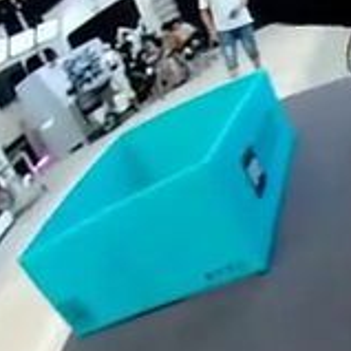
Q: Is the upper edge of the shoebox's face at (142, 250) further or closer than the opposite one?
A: closer
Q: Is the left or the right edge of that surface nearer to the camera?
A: the right edge
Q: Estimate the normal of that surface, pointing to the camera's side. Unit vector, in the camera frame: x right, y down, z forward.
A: x=-0.26, y=0.47, z=-0.85
